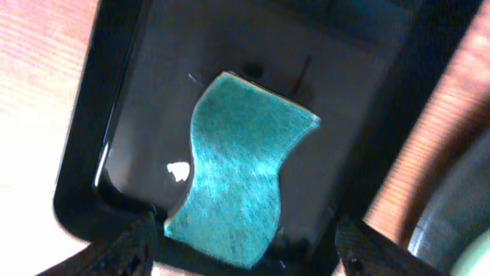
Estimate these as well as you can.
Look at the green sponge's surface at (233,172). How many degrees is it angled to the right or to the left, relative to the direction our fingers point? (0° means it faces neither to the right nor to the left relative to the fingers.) 2 degrees right
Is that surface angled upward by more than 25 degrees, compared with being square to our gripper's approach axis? no
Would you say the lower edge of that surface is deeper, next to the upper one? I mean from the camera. yes
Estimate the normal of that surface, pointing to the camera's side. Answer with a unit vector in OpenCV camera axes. (0.03, 0.22, -0.97)
